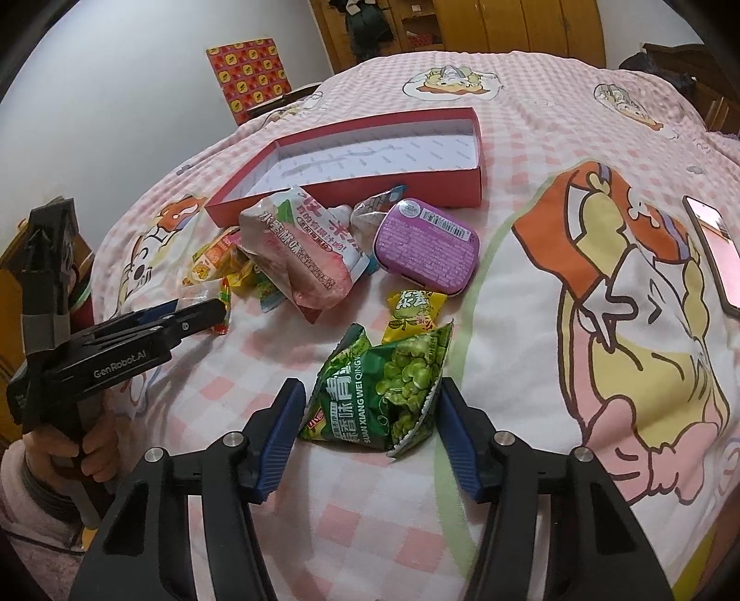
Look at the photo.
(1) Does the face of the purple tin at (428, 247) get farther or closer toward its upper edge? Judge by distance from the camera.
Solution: farther
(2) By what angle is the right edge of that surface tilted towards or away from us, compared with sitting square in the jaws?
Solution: away by 4 degrees
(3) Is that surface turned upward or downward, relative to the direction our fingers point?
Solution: up
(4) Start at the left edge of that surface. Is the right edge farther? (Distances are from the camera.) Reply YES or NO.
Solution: YES
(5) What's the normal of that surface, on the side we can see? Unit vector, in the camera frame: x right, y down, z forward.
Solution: [0.08, -0.18, -0.98]
